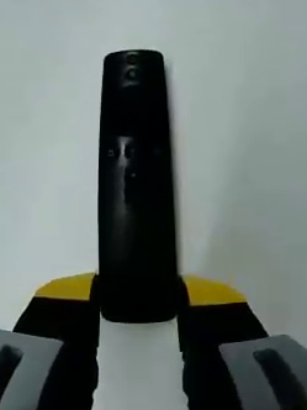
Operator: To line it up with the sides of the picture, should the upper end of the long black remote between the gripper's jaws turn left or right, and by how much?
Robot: 0 degrees
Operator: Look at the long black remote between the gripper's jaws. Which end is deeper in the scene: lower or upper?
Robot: upper
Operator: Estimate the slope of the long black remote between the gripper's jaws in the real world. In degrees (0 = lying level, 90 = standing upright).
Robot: 1 degree
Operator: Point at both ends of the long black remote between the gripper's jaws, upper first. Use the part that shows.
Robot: [136, 51] and [136, 322]
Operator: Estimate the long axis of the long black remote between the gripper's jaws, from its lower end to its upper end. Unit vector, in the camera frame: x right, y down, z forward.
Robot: x=-0.01, y=-1.00, z=0.09
